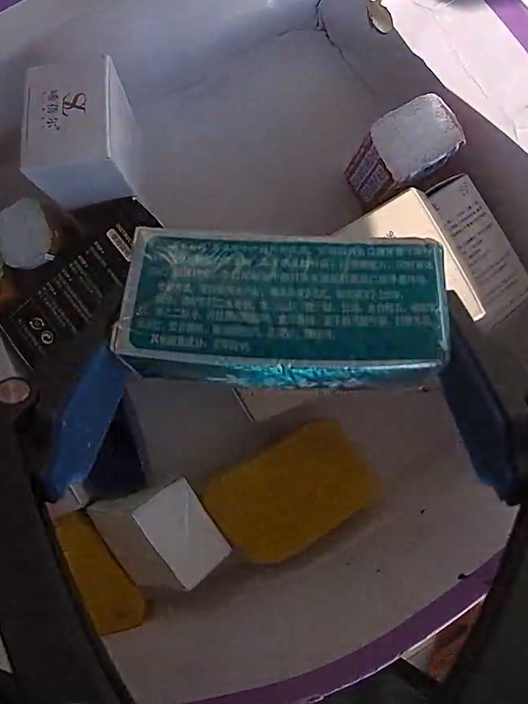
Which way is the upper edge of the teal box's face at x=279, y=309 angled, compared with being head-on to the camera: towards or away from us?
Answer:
Away.
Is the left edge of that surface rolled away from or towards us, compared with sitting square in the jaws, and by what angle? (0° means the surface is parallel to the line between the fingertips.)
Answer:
2° away.
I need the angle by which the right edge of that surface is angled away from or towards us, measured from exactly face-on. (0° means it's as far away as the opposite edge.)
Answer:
3° towards.
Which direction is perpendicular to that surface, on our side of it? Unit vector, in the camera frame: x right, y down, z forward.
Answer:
(-0.08, -0.23, -0.97)
